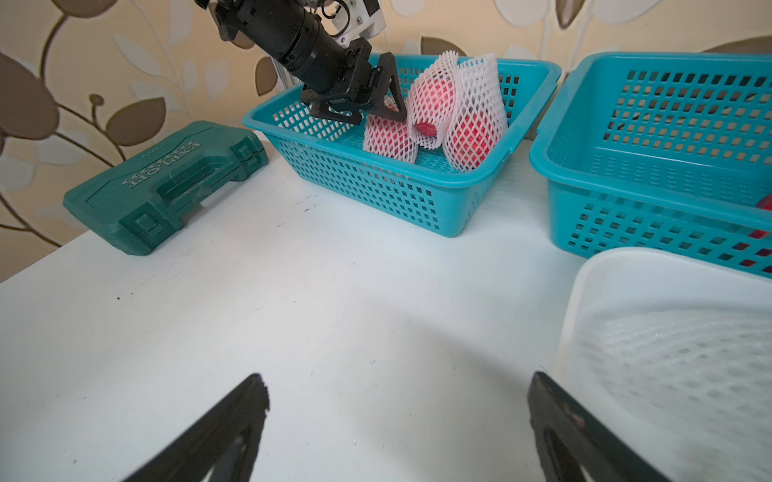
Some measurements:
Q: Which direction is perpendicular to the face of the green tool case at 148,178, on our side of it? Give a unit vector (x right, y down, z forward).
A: x=-0.15, y=-0.66, z=-0.74
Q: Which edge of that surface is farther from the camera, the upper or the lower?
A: upper
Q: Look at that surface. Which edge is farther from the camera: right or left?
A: left
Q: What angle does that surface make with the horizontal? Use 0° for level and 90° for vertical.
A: 2°
